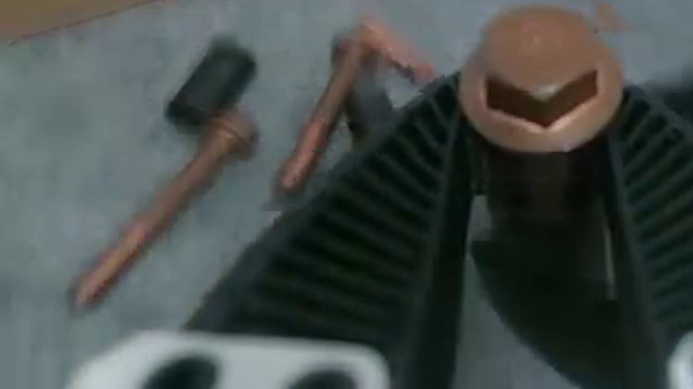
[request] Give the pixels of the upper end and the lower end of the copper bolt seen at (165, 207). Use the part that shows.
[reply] (247, 117) and (75, 307)
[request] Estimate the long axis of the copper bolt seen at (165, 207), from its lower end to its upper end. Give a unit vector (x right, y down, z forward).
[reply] x=0.51, y=-0.73, z=0.44
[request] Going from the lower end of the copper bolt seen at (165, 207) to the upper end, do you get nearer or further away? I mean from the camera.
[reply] Further away
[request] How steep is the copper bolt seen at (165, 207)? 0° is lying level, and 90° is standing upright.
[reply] 5°
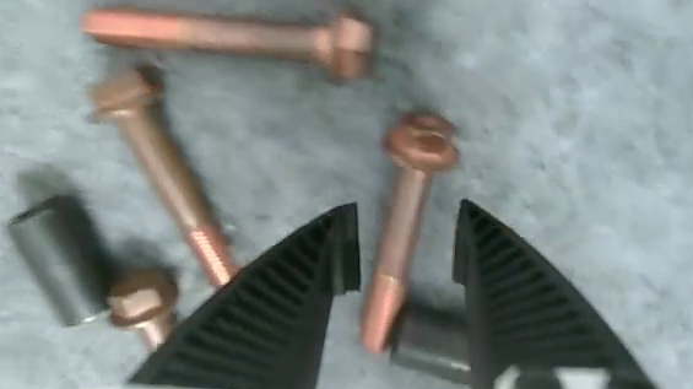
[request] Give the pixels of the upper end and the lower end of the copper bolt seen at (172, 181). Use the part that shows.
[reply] (112, 77) and (230, 280)
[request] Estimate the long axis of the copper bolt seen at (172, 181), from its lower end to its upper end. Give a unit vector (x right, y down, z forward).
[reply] x=-0.39, y=-0.83, z=-0.39
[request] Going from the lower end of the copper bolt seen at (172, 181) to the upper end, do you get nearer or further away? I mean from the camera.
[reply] Nearer
